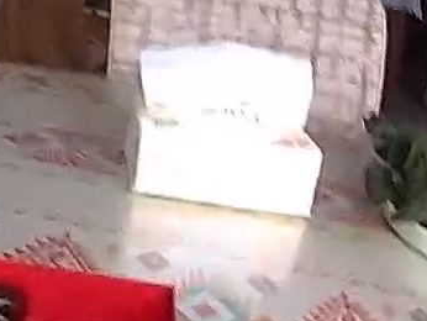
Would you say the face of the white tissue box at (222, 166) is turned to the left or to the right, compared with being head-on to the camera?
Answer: Right
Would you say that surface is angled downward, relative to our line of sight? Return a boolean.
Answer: True
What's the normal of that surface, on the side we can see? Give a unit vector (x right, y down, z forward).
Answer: (0.18, 0.33, -0.93)
